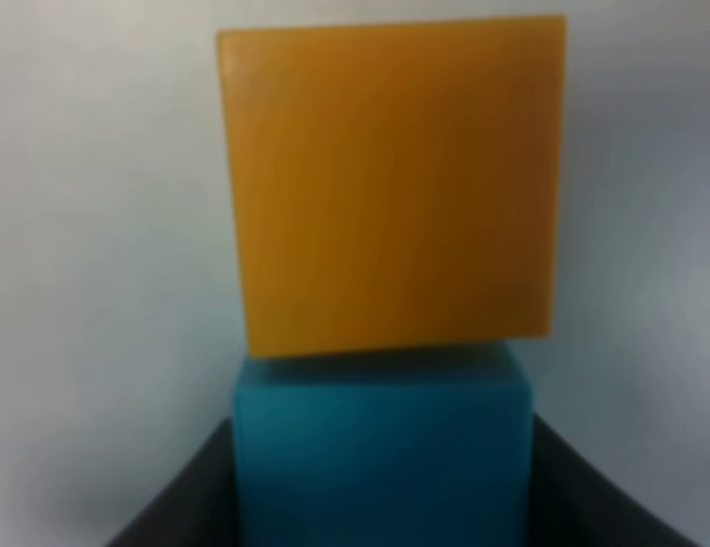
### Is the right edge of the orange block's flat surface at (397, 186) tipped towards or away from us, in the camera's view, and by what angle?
8 deg away from us.

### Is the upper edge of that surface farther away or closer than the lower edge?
Closer.

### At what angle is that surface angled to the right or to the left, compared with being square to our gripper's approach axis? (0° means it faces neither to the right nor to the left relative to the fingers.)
4 deg to the right.

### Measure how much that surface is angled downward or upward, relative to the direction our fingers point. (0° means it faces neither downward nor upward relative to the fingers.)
6 deg upward.

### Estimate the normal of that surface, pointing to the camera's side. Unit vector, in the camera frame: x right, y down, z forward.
x=0.08, y=0.27, z=-0.96

